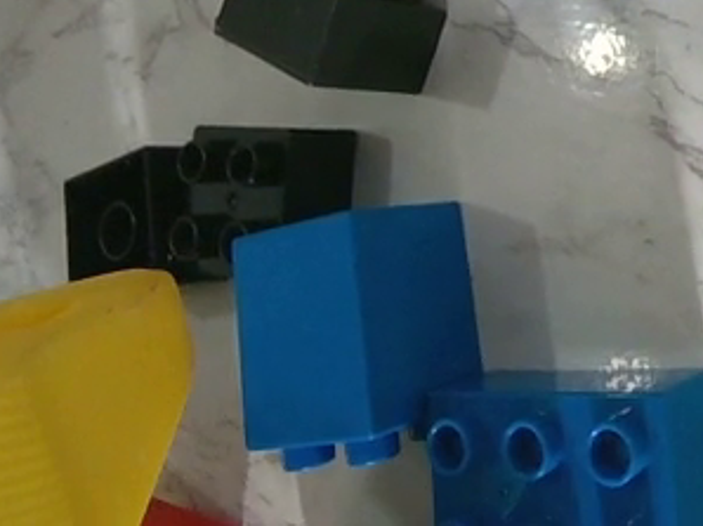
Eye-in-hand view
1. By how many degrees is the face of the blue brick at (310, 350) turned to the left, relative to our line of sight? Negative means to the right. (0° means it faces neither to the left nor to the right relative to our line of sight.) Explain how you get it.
Normal (right, down, forward): (-0.71, 0.07, -0.71)
Result: 47
